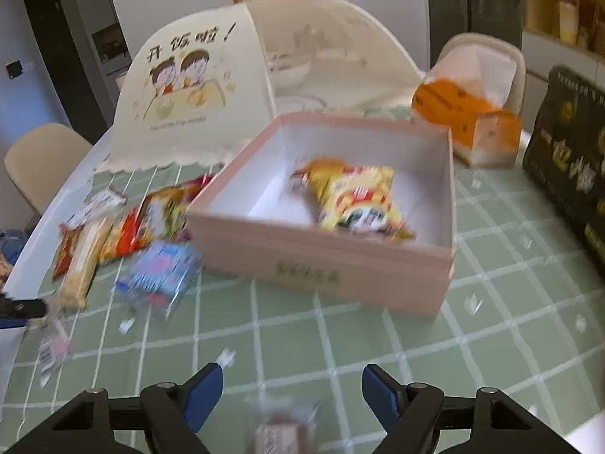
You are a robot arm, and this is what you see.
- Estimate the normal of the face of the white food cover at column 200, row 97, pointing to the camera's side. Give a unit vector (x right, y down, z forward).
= (-0.31, 0.09, -0.94)
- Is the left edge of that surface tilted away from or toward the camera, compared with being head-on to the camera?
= Away
